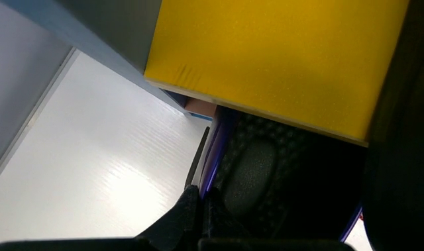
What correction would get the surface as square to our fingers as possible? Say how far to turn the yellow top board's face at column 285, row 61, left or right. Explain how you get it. Normal (right, down, forward): [0.02, 0.02, -1.00]
Fingers: [0.00, -0.68, 0.73]
Result: turn it left by 2 degrees
